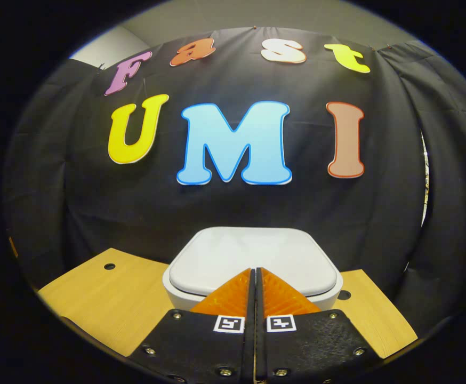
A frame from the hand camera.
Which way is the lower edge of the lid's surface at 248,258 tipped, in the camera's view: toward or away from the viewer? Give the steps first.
Normal (right, down, forward): x=0.00, y=-0.99, z=-0.14
Result: toward the viewer
